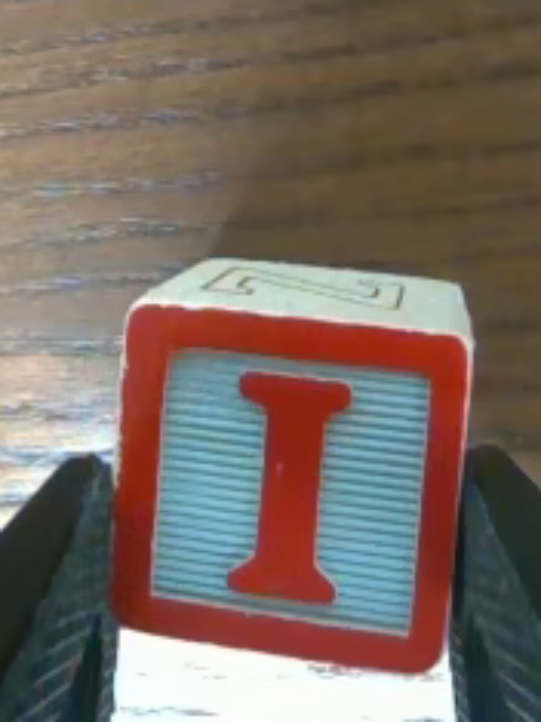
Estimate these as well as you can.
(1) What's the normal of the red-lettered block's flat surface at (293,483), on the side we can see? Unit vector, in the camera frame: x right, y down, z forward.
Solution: (-0.12, 0.17, -0.98)
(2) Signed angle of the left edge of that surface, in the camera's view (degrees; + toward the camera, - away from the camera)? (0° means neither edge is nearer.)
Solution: -6
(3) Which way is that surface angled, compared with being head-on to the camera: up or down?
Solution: Down
